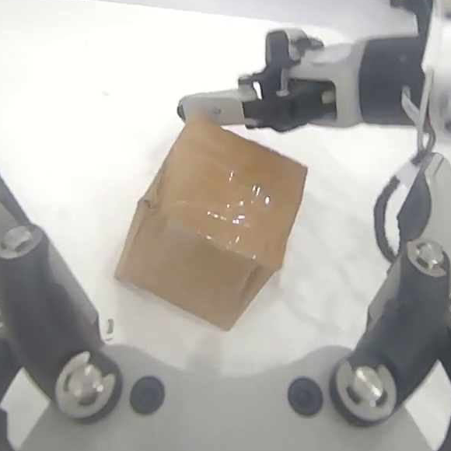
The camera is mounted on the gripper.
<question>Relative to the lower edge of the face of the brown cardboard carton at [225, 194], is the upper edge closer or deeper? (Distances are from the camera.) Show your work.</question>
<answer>Normal (right, down, forward): (0.31, -0.44, -0.84)
Result: Deeper.</answer>
